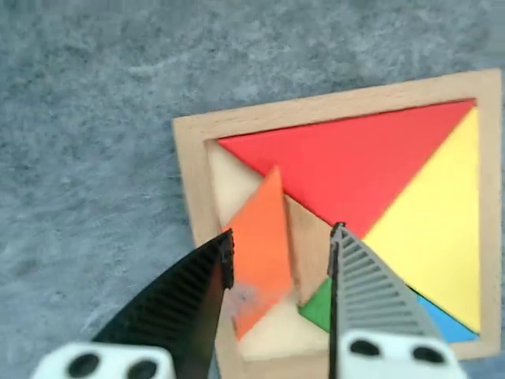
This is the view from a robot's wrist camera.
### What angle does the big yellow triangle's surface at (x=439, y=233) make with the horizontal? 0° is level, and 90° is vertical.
1 deg.

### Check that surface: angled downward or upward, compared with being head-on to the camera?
Down.

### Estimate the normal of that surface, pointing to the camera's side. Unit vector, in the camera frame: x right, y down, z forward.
x=0.03, y=0.20, z=-0.98

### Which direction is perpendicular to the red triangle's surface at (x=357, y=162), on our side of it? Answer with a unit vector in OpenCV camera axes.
x=0.00, y=0.18, z=-0.98

